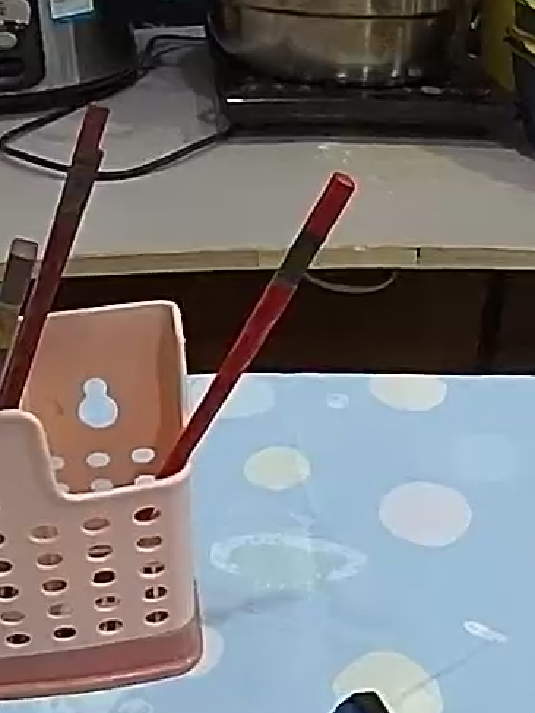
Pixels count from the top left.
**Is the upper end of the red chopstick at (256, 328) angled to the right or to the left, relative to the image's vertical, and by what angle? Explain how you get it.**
Ends: upper (347, 175); lower (163, 481)
Result: 31 degrees to the right

